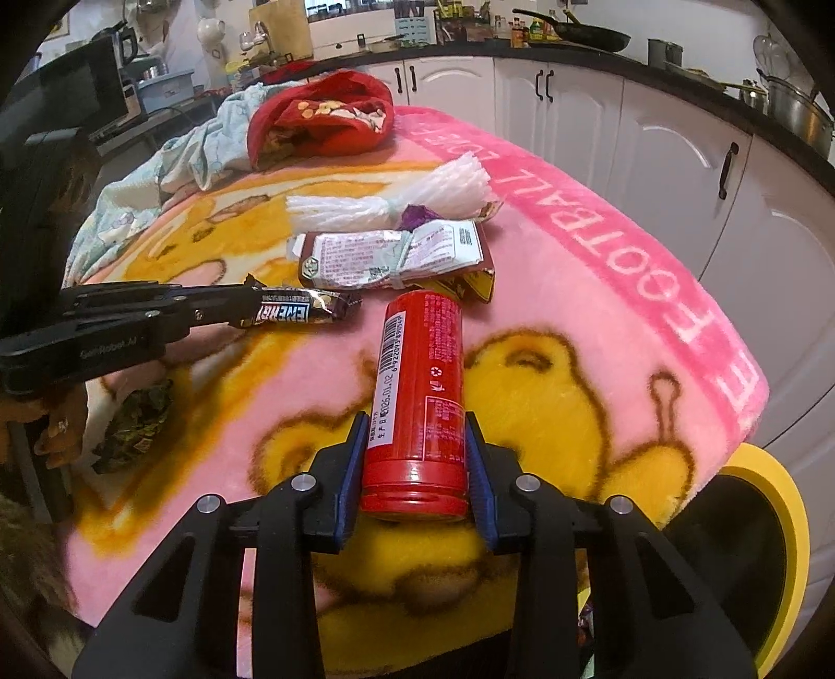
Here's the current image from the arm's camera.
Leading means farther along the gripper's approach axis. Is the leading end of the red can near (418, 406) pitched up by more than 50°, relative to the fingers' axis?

No.

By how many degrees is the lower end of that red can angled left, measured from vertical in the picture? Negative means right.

2

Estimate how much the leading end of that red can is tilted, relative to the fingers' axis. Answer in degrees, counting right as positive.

2

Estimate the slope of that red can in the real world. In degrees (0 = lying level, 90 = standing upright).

0°.

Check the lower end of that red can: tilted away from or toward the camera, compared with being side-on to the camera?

Toward.

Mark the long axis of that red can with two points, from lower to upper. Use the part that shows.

(414, 521) and (421, 290)

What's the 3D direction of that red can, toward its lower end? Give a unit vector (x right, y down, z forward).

[-0.03, 0.77, -0.63]

